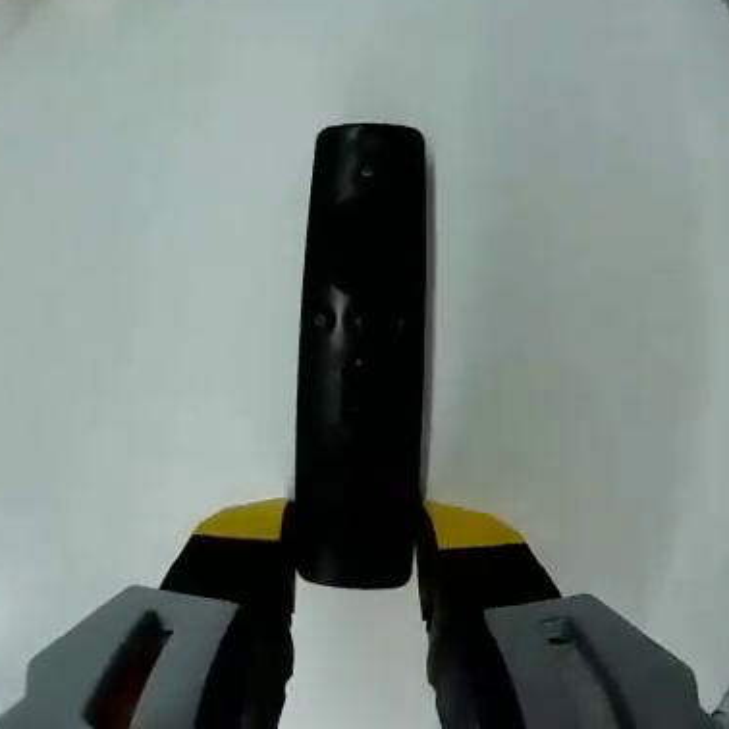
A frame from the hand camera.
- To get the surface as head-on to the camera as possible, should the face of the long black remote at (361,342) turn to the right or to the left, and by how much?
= Turn it right by 2 degrees
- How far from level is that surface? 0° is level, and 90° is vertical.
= 2 degrees
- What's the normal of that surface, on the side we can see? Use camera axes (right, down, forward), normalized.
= x=-0.03, y=0.04, z=-1.00
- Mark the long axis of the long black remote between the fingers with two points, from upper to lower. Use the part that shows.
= (368,124) and (357,587)
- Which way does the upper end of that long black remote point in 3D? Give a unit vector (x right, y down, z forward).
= x=0.02, y=-1.00, z=-0.02
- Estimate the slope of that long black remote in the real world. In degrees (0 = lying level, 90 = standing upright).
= 1 degree
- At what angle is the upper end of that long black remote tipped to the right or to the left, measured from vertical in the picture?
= Right by 1 degree
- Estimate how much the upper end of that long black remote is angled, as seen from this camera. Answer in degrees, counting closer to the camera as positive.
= 0
